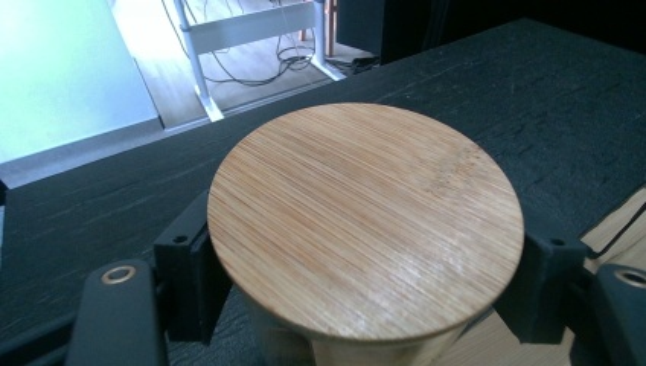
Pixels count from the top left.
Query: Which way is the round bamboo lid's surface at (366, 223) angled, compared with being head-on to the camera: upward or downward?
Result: Up.
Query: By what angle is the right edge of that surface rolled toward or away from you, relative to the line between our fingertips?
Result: Away by 1°.
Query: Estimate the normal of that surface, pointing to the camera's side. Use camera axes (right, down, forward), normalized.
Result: (0.01, -0.68, -0.73)
